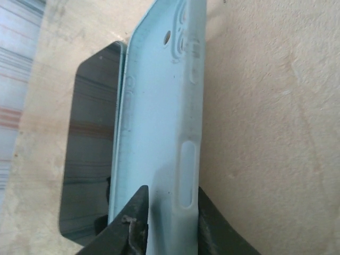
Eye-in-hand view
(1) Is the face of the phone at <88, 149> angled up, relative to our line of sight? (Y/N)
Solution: Y
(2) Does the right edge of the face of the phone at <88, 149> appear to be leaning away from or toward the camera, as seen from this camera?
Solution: Toward the camera
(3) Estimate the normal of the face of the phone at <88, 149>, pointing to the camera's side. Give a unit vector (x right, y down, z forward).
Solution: (-0.63, -0.18, -0.76)
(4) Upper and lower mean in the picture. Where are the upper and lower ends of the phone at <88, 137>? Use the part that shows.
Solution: <101, 36> and <76, 246>
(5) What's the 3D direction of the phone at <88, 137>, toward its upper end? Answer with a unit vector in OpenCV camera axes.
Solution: (0.04, -0.98, 0.19)
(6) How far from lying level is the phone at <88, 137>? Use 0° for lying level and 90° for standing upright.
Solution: 1°
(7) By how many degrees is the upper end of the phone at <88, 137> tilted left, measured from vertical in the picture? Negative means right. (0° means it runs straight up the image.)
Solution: -7
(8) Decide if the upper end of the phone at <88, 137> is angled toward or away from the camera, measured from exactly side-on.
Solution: Away from the camera
